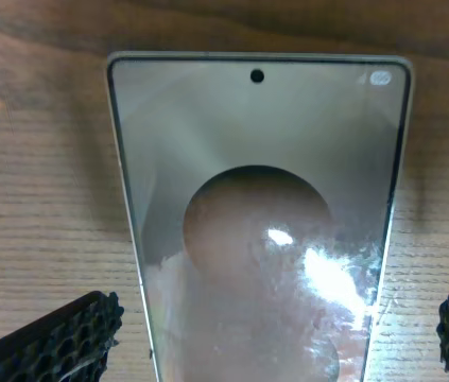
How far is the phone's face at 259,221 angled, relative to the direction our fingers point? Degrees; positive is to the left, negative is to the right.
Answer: 0
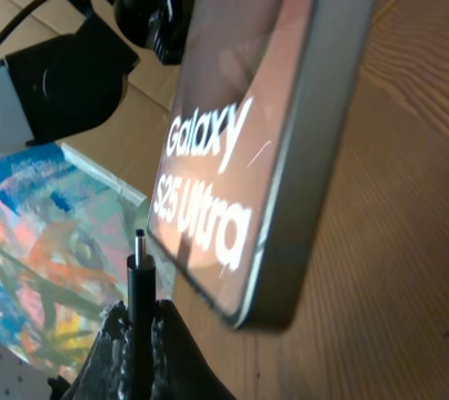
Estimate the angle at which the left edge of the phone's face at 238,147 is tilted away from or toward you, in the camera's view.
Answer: Away from me by 67°
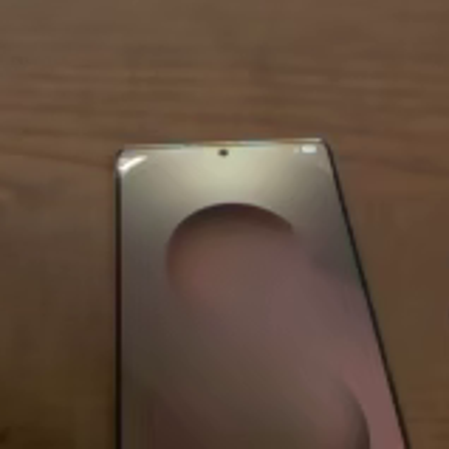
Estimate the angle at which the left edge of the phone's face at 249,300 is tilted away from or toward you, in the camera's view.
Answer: Toward me by 5°
